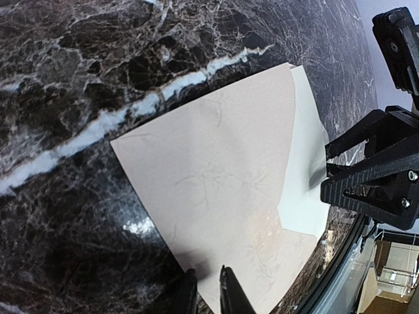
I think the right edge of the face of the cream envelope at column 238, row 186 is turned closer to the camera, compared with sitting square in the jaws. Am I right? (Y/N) N
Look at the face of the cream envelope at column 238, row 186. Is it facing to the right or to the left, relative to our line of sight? right
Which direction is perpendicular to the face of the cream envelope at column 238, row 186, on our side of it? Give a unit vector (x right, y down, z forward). x=0.63, y=0.03, z=-0.78
